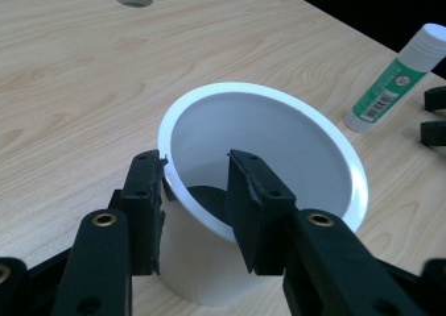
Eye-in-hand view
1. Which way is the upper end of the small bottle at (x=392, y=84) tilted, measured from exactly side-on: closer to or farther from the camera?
closer
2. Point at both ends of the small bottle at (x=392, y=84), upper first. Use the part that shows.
(x=445, y=27) and (x=352, y=130)
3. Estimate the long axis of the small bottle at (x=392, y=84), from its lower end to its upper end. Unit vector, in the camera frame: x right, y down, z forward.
(0.26, -0.62, -0.74)
